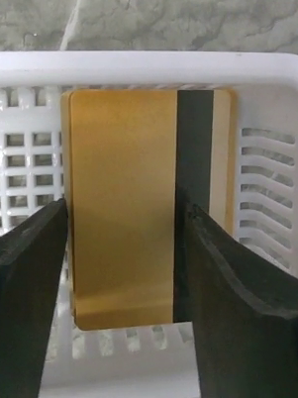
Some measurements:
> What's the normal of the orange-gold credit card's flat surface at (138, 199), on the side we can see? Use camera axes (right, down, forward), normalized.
x=0.14, y=0.28, z=-0.95
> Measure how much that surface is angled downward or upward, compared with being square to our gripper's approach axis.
upward by 39°
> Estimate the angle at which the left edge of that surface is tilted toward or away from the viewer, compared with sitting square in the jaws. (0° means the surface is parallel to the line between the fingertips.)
toward the viewer by 7°
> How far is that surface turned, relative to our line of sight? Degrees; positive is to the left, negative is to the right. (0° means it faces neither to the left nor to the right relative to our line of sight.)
-7
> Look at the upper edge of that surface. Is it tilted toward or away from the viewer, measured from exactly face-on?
toward the viewer
